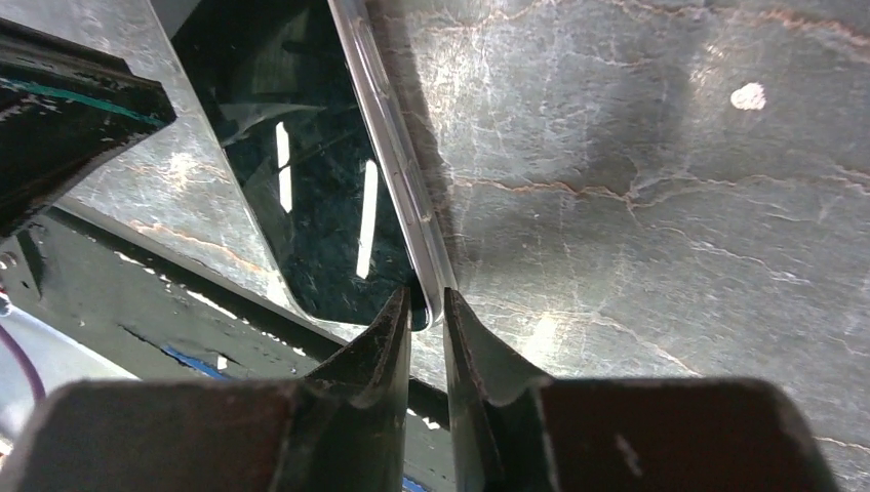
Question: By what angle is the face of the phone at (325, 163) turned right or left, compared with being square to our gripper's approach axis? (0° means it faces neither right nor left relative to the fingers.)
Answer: Left by 25 deg.

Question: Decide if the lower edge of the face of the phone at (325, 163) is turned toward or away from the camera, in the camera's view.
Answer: Away from the camera.

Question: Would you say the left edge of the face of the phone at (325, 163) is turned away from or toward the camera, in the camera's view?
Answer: Away from the camera.

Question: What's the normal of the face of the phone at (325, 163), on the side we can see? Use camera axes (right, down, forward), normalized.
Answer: [-0.39, 0.46, -0.80]

